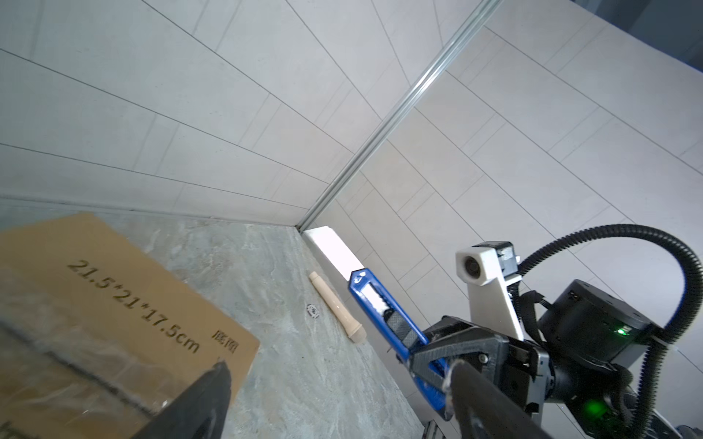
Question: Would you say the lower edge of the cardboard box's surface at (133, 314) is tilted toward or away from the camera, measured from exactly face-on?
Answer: Toward.

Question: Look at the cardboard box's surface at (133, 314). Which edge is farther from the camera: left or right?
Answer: Right.

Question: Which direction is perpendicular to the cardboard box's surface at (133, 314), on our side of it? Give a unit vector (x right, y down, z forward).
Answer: x=0.67, y=-0.71, z=-0.22

